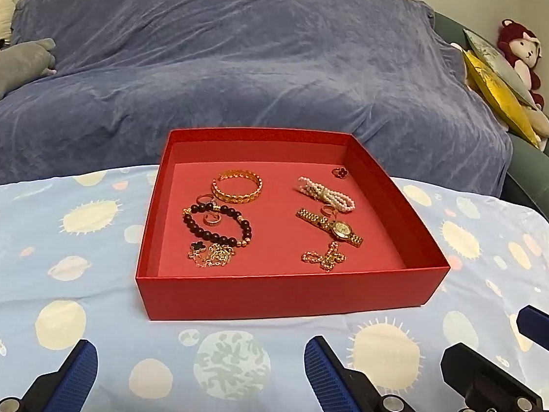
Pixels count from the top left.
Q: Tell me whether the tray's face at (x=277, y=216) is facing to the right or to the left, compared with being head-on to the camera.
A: To the right.
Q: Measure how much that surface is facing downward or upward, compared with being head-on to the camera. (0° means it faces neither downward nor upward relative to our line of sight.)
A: Upward by 51 deg.
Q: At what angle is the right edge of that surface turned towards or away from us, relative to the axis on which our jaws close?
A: Towards us by 3 deg.
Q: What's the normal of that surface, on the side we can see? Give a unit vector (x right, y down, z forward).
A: [0.12, -0.79, -0.60]
